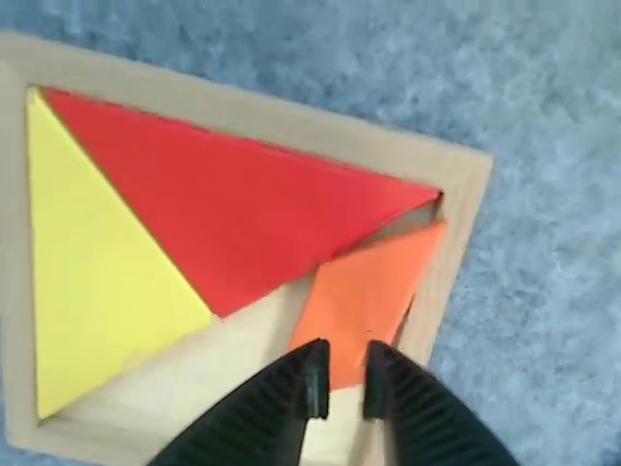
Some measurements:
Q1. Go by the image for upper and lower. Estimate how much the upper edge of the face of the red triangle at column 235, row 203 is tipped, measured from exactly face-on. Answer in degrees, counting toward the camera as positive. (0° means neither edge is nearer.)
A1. 15

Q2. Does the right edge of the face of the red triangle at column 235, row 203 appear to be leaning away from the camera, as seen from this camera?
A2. no

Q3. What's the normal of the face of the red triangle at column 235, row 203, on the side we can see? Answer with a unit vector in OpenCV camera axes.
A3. x=-0.14, y=0.30, z=-0.94

